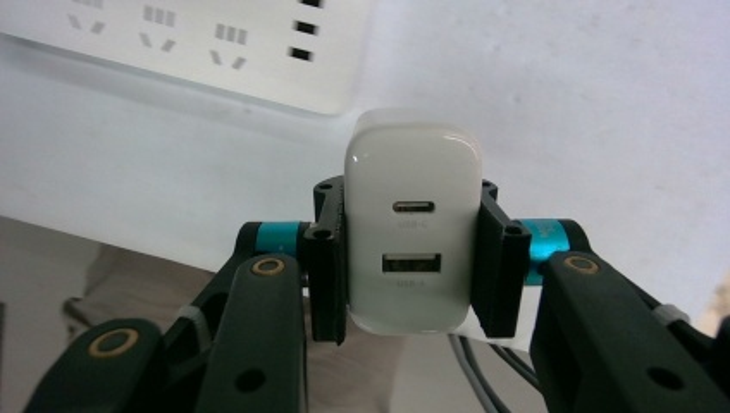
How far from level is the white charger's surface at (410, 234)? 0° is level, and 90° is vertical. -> 3°
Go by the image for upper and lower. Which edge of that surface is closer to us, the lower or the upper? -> Upper
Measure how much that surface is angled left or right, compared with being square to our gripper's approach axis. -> Left by 1°
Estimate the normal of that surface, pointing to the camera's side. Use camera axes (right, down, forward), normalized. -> [-0.02, 0.26, -0.96]
